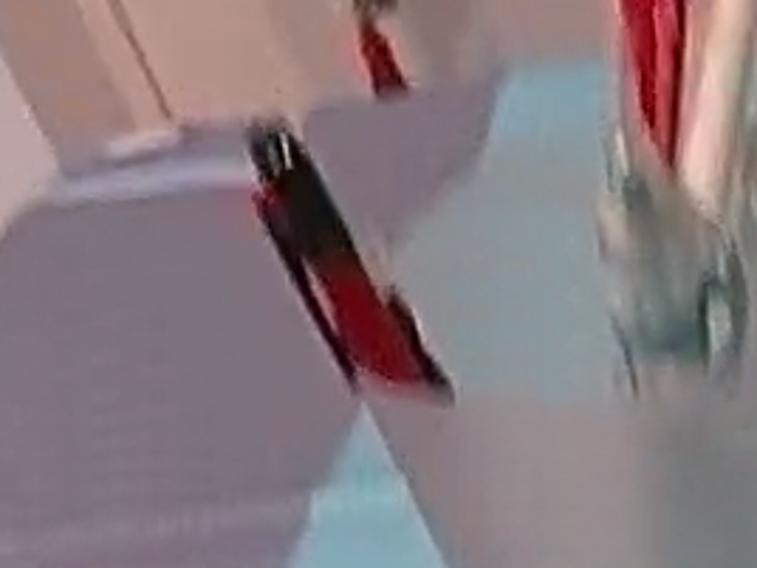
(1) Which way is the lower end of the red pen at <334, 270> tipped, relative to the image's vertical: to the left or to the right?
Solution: Right.
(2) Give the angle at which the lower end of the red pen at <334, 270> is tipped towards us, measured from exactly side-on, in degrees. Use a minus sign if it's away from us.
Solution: -24
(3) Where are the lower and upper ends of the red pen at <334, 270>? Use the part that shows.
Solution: <419, 410> and <249, 130>
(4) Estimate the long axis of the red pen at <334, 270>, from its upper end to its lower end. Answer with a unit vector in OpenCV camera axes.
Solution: x=0.46, y=0.78, z=0.42
